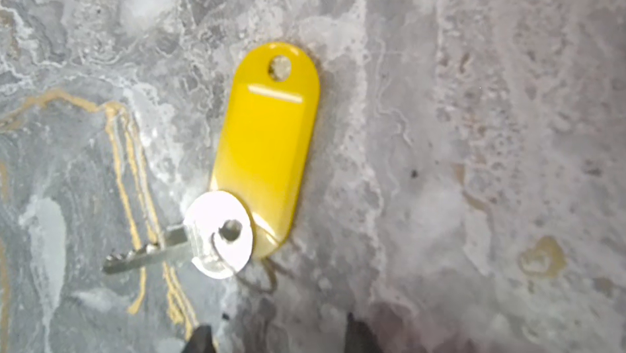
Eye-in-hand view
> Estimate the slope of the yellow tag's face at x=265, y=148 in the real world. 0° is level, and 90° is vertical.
1°.
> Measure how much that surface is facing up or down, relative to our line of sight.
0°.
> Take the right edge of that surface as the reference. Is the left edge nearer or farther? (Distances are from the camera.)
Farther.
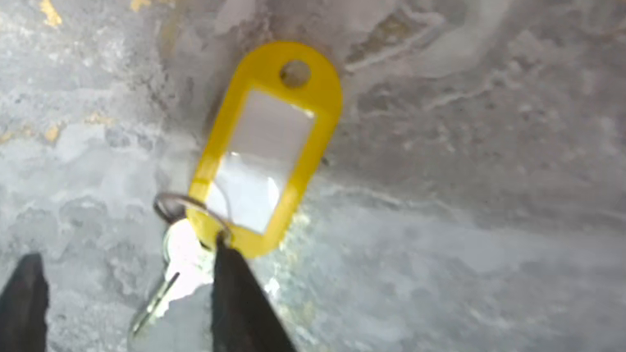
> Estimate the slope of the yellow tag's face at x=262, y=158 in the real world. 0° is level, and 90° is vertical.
1°.
